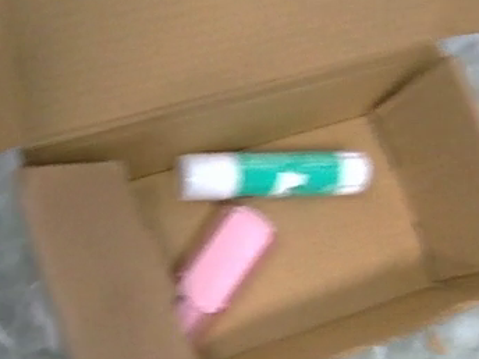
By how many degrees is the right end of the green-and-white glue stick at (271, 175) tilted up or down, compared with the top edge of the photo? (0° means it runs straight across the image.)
Up by 2 degrees.
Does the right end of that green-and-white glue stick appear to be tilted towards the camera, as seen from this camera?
No.
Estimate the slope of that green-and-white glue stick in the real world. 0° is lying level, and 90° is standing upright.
0 degrees.
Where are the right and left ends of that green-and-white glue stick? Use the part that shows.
(372, 172) and (178, 178)
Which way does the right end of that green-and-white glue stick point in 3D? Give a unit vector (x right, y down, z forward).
x=0.93, y=-0.01, z=0.38
